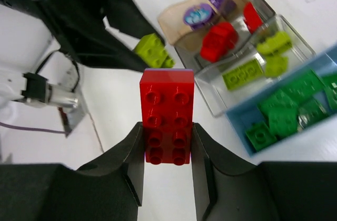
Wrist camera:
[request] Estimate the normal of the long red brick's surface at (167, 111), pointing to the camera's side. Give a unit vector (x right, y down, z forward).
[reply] x=-0.05, y=0.48, z=-0.88
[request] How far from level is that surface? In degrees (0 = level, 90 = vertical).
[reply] 46 degrees
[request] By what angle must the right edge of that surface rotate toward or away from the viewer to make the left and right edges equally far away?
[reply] Turn it away from the viewer by 4 degrees
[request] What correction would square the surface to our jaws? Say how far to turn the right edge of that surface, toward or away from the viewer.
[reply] Turn it away from the viewer by 3 degrees
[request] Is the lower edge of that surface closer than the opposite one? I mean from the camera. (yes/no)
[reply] No
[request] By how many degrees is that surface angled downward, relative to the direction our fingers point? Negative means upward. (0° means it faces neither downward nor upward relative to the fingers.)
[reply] -24
